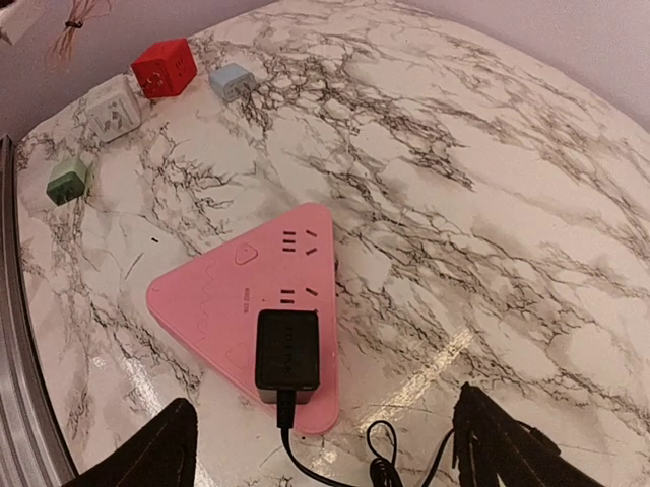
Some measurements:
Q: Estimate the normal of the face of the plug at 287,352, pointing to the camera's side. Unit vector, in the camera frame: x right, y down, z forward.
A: [0.08, -0.58, -0.81]
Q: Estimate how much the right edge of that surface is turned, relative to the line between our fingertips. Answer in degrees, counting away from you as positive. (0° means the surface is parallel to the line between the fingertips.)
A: 4
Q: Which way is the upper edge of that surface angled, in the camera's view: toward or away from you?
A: away
